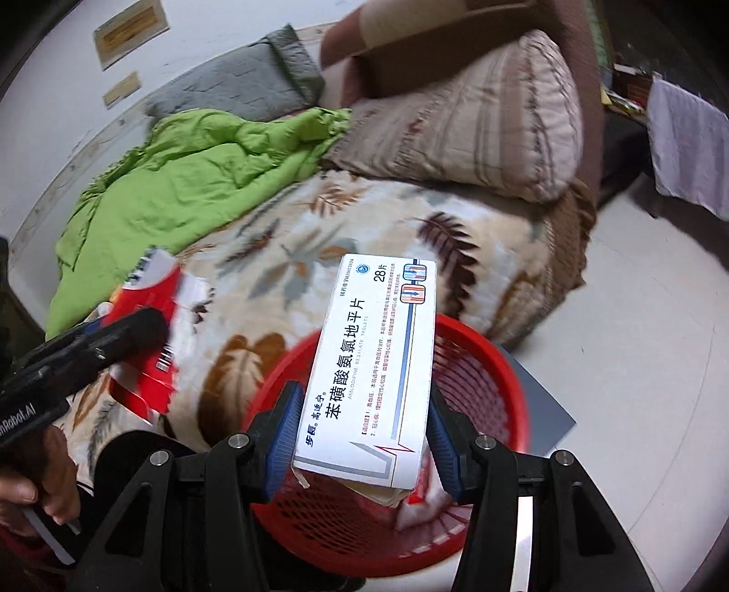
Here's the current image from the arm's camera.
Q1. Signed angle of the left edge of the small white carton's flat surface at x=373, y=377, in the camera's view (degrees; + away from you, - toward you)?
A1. 4

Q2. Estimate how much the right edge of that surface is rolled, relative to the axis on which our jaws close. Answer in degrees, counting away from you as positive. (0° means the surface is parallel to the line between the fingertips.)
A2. -7

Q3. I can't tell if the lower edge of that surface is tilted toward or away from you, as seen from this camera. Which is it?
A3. Toward me.

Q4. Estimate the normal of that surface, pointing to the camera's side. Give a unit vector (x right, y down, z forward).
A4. [-0.10, -0.58, -0.81]

